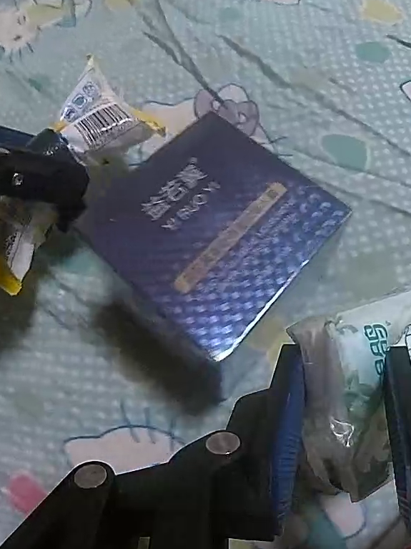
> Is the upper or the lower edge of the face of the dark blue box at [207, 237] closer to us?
Lower.
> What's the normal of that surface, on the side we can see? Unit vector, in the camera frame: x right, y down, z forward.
[-0.06, -0.41, -0.91]
